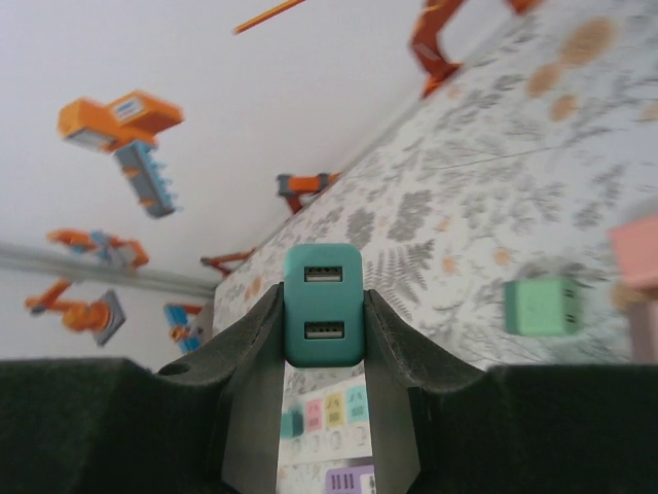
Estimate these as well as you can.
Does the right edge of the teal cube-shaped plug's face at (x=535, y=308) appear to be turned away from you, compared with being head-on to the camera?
No
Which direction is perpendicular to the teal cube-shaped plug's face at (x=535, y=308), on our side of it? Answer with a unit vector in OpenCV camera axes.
x=-0.78, y=-0.21, z=-0.59
